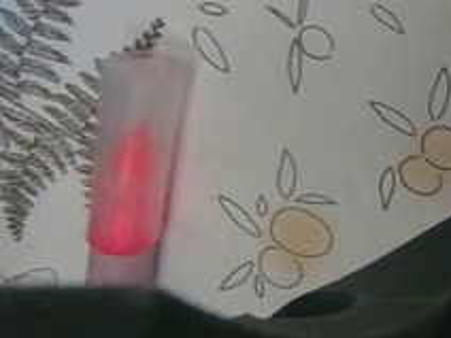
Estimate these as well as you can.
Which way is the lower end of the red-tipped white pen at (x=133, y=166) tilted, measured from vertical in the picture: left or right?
Left.
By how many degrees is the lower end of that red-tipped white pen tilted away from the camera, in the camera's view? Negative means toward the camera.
26
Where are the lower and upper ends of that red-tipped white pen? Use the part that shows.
(x=116, y=287) and (x=149, y=51)
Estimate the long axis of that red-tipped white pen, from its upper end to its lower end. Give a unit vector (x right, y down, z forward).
x=-0.11, y=0.90, z=0.43
